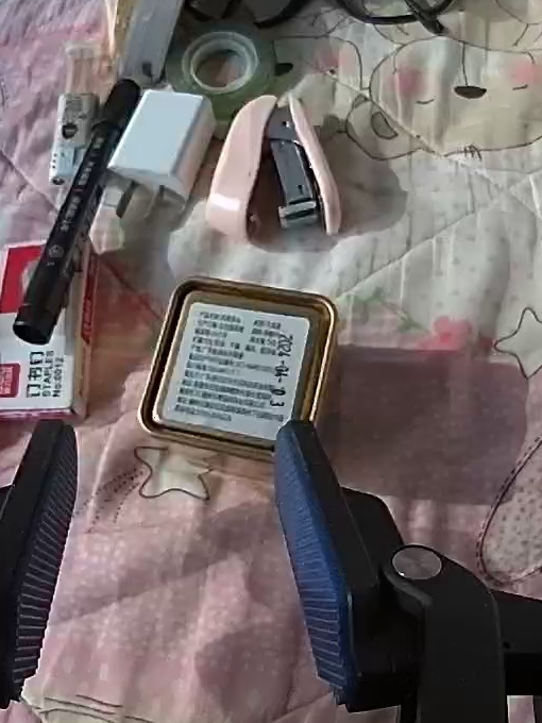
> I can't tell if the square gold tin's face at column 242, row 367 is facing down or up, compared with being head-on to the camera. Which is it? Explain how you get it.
Normal (right, down, forward): [-0.11, -0.29, -0.95]
Result: up
